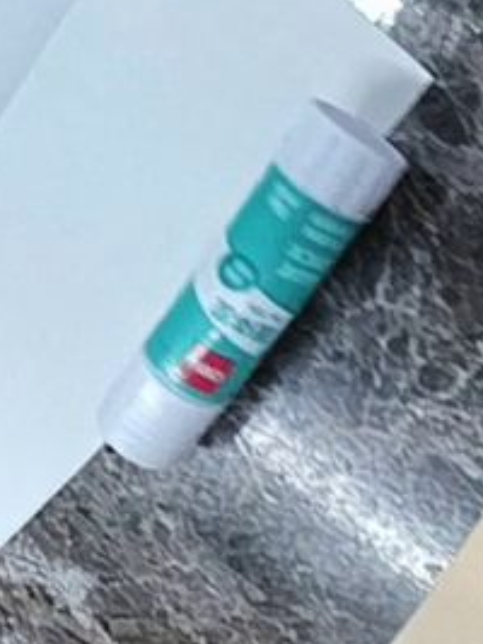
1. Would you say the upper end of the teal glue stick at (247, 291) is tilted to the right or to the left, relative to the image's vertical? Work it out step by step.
Ends: upper (363, 121); lower (126, 457)
Result: To the right.
